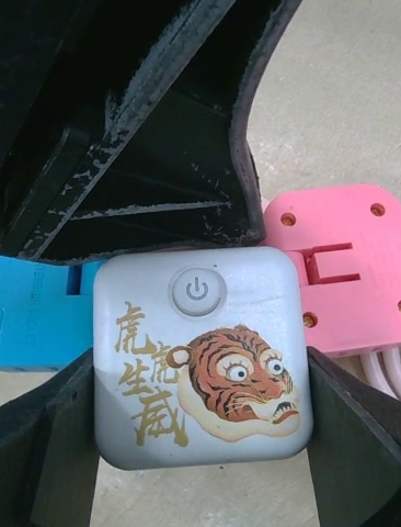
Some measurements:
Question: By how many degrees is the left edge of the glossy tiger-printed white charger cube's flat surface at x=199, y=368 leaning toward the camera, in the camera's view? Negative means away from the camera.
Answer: 2

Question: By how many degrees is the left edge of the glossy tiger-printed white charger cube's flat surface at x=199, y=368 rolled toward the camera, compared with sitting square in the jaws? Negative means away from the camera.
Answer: 3

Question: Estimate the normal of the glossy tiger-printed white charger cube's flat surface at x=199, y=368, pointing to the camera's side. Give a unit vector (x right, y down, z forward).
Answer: (0.04, -0.24, -0.97)

